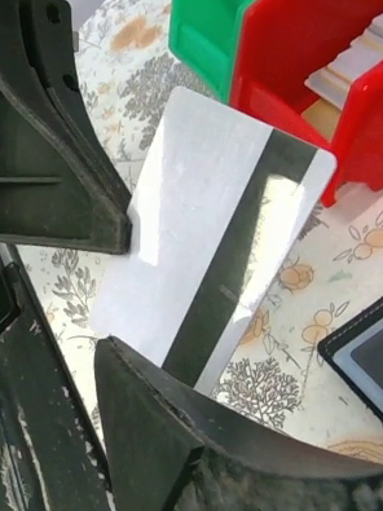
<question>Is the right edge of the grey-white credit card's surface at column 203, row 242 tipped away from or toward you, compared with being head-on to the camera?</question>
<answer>toward me</answer>
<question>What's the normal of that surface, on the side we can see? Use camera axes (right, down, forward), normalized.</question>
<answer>x=-0.65, y=0.04, z=-0.76</answer>
